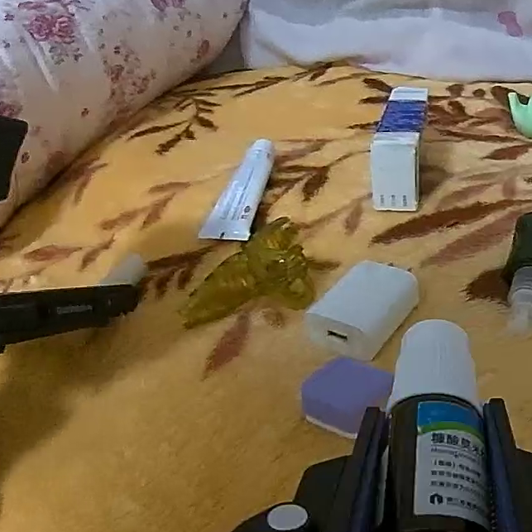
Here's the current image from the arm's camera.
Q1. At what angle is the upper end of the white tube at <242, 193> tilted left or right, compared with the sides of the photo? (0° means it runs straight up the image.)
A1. 26 degrees right

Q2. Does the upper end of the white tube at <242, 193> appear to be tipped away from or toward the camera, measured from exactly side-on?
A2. Away

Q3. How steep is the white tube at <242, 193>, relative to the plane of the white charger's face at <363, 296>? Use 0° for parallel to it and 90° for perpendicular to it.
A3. 11 degrees

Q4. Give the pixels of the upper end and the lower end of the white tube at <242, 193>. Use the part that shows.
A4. <269, 140> and <217, 246>

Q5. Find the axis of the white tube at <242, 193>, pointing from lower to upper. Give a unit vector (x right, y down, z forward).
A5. x=0.27, y=-0.75, z=0.60

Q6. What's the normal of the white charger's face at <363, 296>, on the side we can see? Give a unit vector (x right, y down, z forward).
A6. x=-0.23, y=-0.79, z=-0.57

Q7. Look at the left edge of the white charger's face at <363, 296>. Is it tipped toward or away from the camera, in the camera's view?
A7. Away

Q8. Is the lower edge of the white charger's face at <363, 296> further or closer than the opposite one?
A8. Closer

